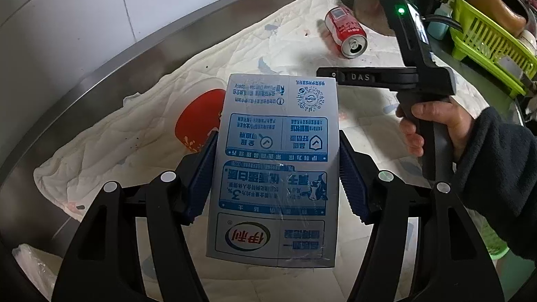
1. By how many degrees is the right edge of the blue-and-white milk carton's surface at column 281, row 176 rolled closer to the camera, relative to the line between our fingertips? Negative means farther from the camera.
1
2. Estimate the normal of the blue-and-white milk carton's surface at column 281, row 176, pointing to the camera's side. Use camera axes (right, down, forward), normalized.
[-0.04, -0.20, -0.98]
